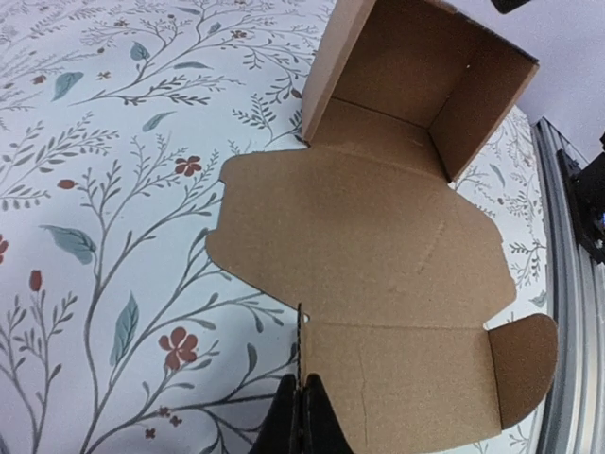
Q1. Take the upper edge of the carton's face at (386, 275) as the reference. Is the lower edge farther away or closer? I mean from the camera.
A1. Closer

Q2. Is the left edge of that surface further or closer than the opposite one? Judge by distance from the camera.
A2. Closer

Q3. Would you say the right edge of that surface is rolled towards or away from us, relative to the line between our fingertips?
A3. Away

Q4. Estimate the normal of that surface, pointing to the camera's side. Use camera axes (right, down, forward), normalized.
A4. x=0.29, y=-0.53, z=-0.80

